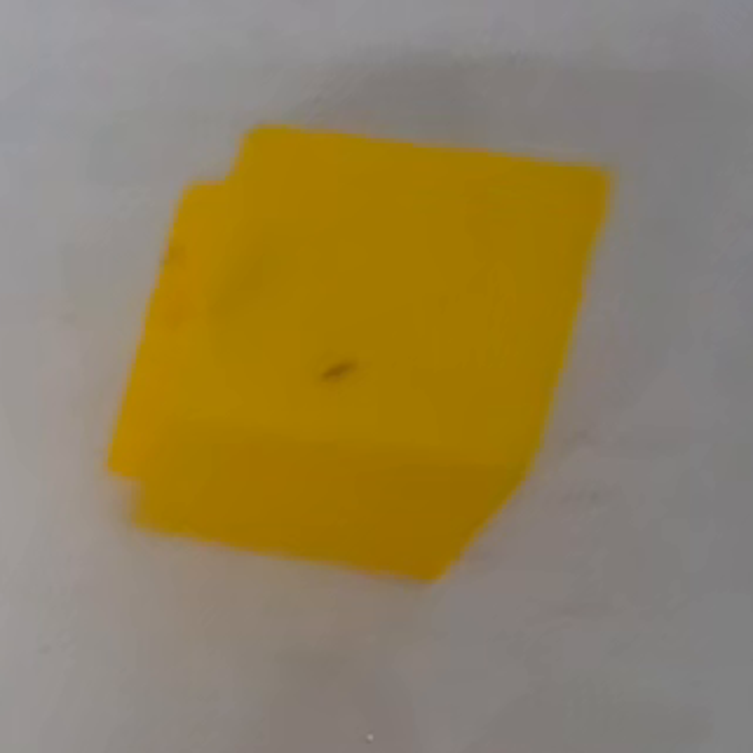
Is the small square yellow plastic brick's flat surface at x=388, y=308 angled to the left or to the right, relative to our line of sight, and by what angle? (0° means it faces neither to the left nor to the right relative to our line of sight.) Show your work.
Normal (right, down, forward): x=0.22, y=-0.42, z=-0.88
Result: Right by 14°.
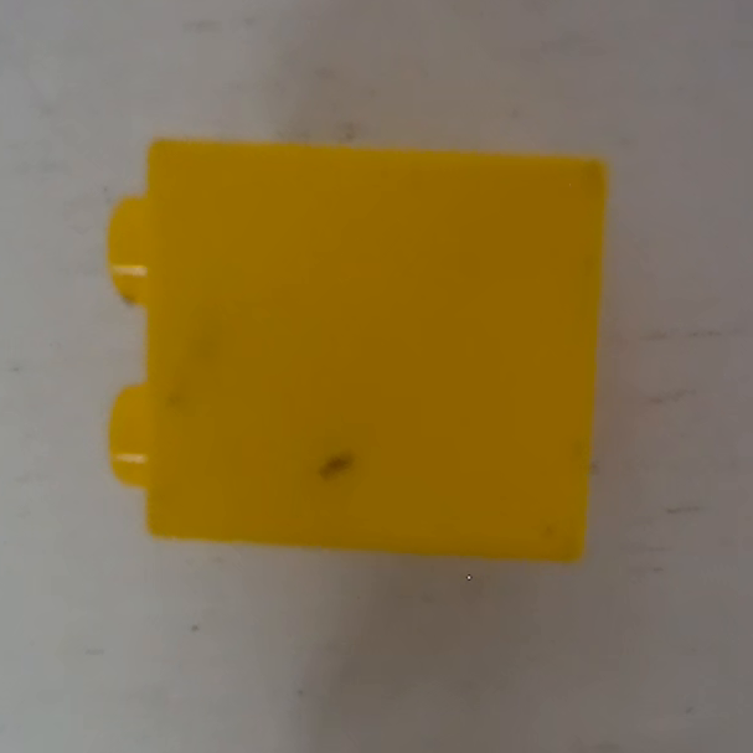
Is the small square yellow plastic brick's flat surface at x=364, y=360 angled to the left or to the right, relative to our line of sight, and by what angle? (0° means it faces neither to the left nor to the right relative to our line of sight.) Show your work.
Normal (right, down, forward): x=-0.09, y=0.00, z=-1.00
Result: Left by 6°.
